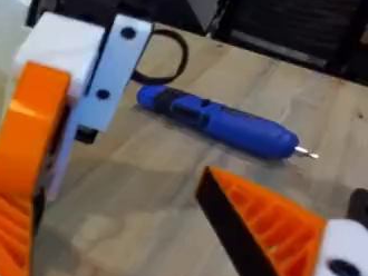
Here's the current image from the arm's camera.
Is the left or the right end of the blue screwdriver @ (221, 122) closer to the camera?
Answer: The right end
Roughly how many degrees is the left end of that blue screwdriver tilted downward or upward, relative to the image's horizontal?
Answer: Upward by 21 deg
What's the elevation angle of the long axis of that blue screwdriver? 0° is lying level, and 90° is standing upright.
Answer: 2 deg
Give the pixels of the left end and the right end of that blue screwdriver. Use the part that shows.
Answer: (139, 90) and (317, 159)
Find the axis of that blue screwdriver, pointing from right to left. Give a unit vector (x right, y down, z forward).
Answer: [-0.89, -0.42, 0.19]
